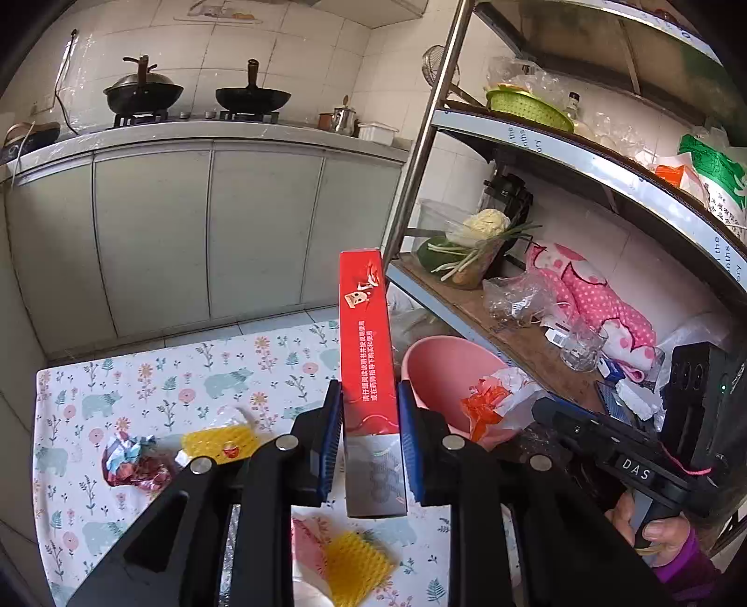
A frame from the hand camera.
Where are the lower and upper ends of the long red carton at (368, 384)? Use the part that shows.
(378, 517) and (359, 249)
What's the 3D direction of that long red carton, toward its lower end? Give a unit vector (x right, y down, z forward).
x=0.07, y=0.80, z=-0.59
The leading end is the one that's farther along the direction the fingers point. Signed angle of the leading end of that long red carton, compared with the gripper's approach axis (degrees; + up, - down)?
41
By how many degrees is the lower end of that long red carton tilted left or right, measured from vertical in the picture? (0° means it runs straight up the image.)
4° right
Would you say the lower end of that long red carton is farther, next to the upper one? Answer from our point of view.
No
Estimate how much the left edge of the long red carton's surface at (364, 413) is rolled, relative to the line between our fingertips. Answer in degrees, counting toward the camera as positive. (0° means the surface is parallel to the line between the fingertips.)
-4
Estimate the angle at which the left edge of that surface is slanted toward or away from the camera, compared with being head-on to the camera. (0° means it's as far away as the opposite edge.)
4° away
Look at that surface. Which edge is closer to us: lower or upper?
Lower
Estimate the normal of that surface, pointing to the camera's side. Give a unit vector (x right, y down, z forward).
x=-0.05, y=-0.59, z=-0.80
